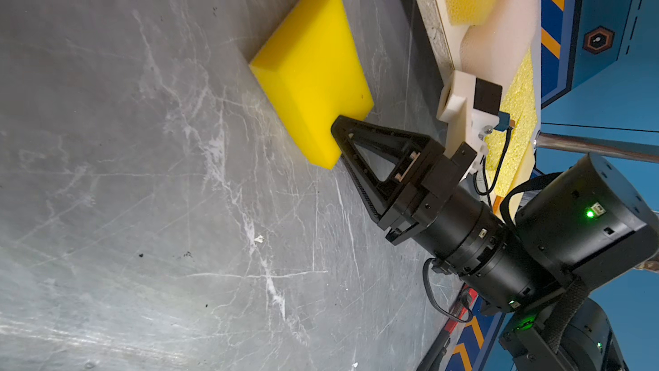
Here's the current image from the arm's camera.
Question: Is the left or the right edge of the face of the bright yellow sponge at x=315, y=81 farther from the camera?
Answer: right

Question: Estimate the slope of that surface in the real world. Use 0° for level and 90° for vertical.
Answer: 2°

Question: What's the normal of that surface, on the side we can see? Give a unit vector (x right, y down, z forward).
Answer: x=0.70, y=0.20, z=-0.69

